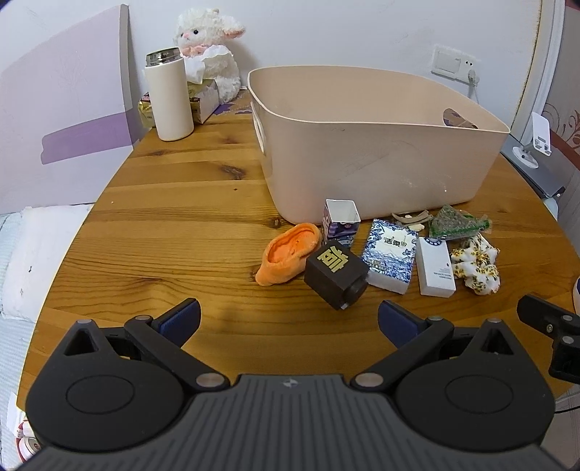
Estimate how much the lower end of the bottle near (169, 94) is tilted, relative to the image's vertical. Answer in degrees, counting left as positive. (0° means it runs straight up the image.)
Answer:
-11
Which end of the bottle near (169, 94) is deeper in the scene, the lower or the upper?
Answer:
the lower end
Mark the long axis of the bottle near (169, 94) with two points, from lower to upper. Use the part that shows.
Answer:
(179, 139) and (161, 49)
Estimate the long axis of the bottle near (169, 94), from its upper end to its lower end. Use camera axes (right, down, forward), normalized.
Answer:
(0.00, 0.66, 0.75)
